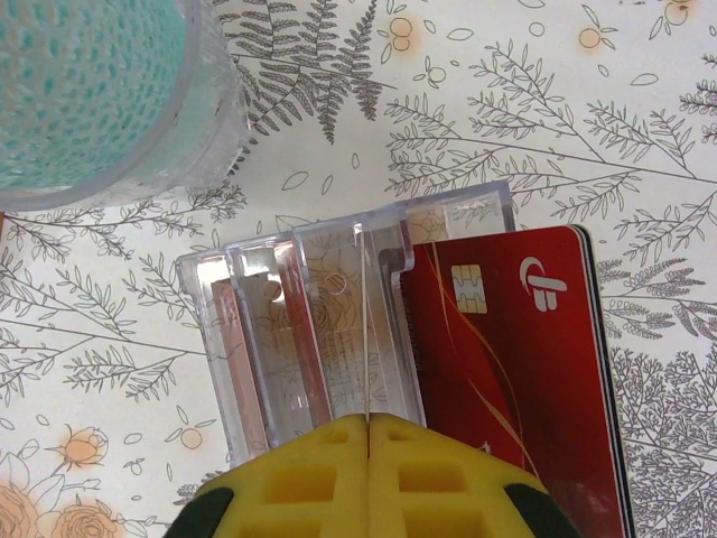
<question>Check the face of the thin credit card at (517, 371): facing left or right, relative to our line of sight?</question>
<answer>left</answer>
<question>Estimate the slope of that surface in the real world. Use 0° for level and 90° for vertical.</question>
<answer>55°</answer>
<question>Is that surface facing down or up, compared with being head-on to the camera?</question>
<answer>down</answer>
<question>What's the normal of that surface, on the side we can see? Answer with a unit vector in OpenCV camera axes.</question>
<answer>[-0.80, 0.22, -0.57]</answer>
